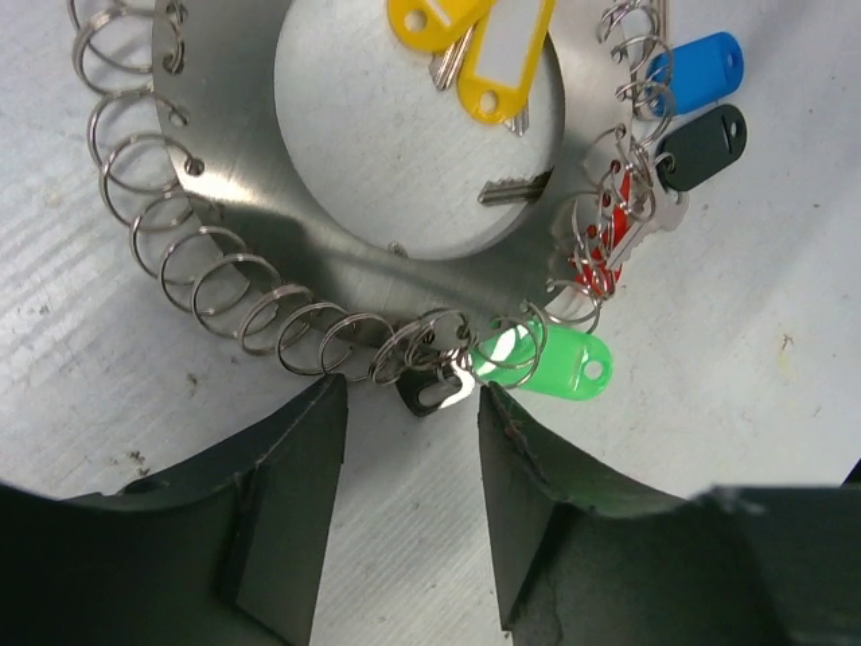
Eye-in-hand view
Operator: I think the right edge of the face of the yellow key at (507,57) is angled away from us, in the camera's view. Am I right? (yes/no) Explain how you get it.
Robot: Normal (right, down, forward): x=0.38, y=0.23, z=-0.89
Result: Yes.
